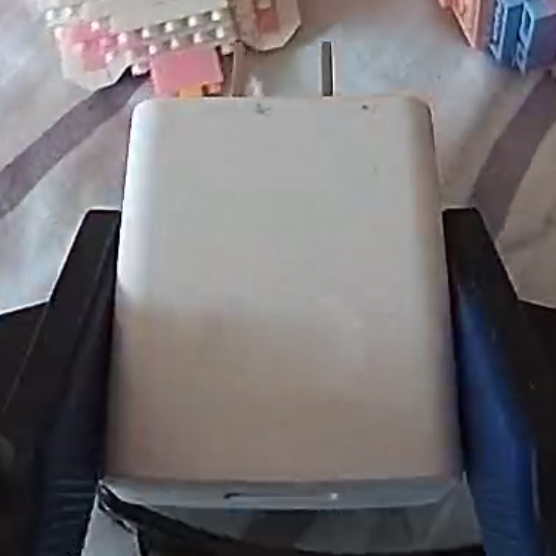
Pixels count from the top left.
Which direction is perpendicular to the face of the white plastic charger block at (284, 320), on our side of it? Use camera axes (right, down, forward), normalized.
(-0.11, -0.36, -0.93)
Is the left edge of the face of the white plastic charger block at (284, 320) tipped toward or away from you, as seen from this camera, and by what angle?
7 deg away from me
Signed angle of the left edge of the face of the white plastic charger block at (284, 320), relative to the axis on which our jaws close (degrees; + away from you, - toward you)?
8
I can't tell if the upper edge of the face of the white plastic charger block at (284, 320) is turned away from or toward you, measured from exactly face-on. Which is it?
away from me
